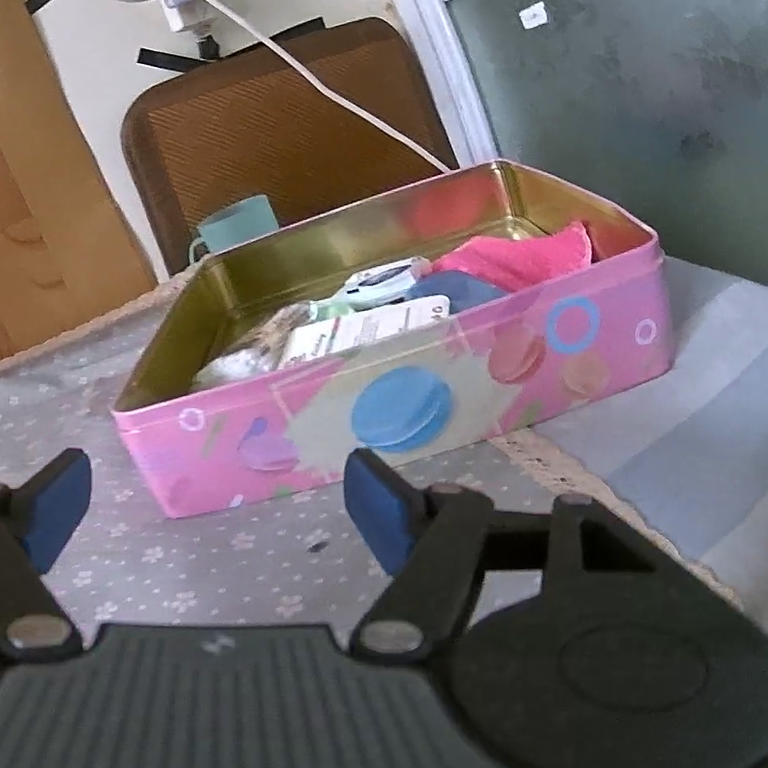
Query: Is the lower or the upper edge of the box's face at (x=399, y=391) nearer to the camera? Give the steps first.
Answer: Normal (right, down, forward): [0.10, 0.46, -0.88]
Result: Upper.
